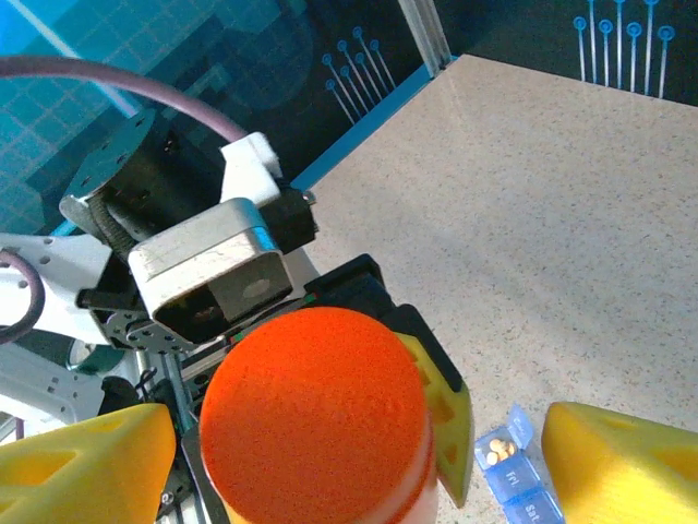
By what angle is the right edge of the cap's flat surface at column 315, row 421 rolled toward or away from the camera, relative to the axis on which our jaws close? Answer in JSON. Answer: {"direction": "toward", "degrees": 1}
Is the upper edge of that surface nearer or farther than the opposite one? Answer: farther
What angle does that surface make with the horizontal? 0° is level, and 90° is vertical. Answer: 26°
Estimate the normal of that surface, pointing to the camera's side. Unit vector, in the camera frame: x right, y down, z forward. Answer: (-0.04, -0.64, -0.76)
